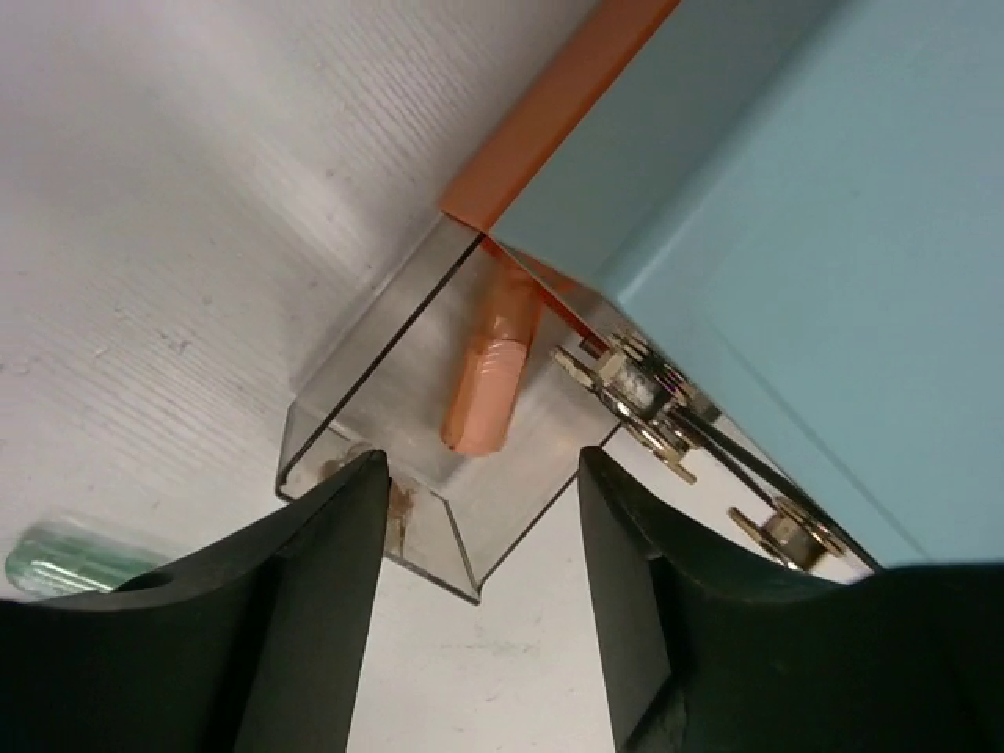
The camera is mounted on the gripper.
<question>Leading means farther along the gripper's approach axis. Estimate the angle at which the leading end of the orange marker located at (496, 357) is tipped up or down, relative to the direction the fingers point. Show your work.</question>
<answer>Ends: upper (523, 258); lower (468, 455)
Axis, lower to upper (right, down, forward): (0.27, -0.95, -0.18)
Fingers: (0.00, -0.76, 0.65)
Result: 51° up</answer>
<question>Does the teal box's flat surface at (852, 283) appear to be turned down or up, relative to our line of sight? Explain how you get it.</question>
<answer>Normal (right, down, forward): (0.29, 0.34, -0.90)
Result: down</answer>
